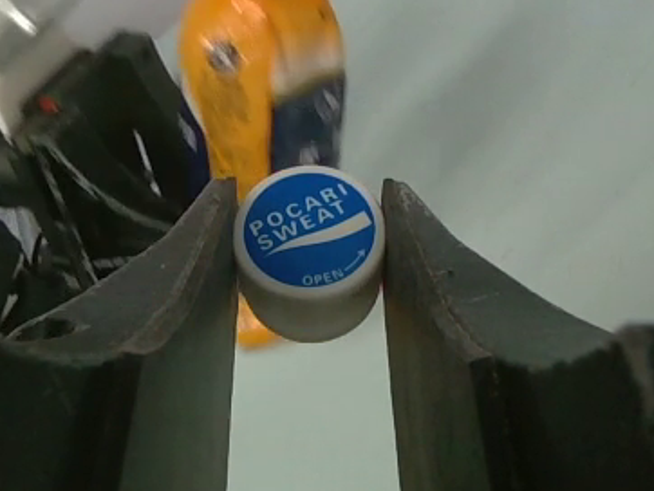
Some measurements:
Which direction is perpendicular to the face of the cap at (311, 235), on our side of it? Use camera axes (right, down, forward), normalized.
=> (0.03, -0.46, -0.89)
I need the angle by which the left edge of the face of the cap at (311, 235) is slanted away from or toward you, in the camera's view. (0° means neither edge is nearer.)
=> Toward by 1 degree.
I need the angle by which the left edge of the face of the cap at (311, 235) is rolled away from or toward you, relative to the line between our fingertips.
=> Toward by 1 degree.
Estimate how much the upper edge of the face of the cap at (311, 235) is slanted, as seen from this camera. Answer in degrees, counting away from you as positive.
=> 28
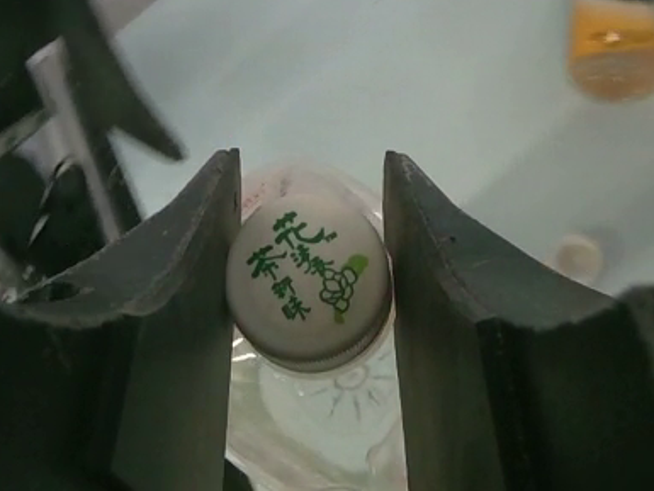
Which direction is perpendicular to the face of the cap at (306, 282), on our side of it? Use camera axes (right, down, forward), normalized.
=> (-0.06, -0.23, -0.97)
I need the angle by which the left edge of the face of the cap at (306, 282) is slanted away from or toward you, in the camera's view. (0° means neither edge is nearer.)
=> Away by 5 degrees.
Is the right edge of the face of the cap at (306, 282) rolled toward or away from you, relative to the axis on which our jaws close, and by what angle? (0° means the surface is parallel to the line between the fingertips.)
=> Toward by 3 degrees.
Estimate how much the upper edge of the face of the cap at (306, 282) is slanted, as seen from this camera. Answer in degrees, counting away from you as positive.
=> 10
